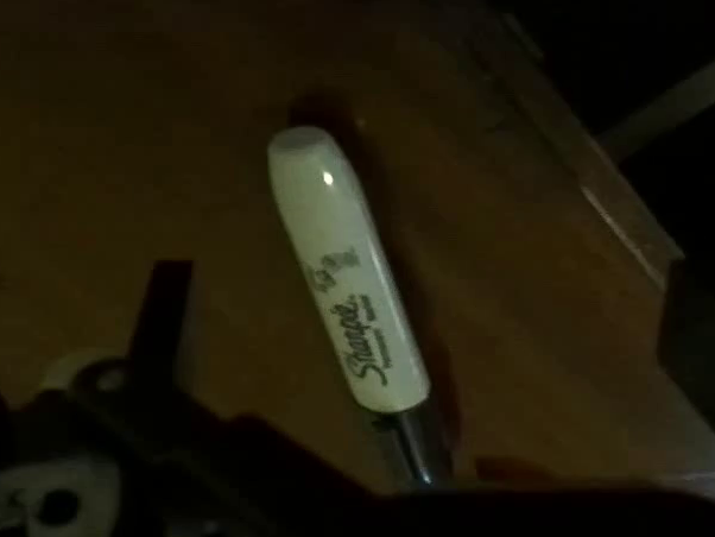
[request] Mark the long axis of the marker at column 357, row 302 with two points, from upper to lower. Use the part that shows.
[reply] column 288, row 129 and column 432, row 487
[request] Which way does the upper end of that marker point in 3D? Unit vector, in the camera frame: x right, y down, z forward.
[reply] [-0.28, -0.72, -0.63]
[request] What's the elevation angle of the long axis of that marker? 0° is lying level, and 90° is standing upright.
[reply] 3 degrees
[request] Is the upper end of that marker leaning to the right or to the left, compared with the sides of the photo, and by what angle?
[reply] 22 degrees to the left
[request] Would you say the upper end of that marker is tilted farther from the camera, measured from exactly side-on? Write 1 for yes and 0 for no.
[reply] 0
